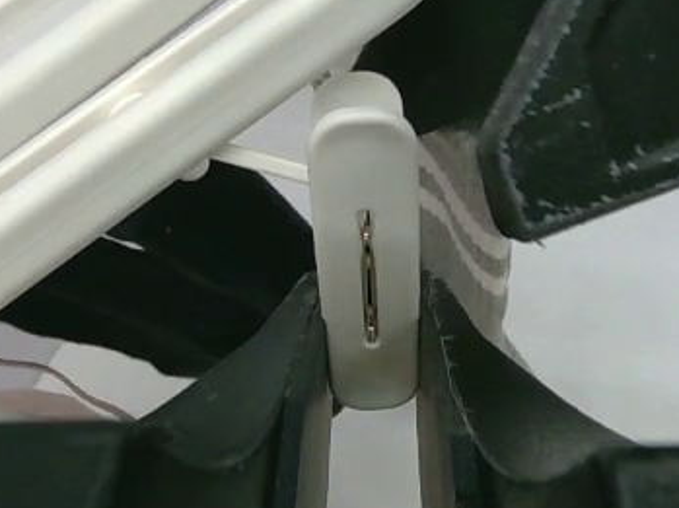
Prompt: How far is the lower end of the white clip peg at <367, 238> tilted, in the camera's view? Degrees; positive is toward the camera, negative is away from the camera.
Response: -30

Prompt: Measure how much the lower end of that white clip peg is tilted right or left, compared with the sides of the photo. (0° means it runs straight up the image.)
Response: right by 3°

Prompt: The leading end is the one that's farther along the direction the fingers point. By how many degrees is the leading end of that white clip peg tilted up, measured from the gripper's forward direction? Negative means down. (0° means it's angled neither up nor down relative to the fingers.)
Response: 65

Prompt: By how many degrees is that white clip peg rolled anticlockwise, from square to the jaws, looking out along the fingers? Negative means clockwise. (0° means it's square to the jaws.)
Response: 2

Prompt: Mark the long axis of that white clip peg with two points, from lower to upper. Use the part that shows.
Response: <376, 408> and <357, 72>

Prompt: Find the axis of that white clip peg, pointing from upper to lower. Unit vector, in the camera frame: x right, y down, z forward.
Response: x=0.07, y=0.87, z=0.49

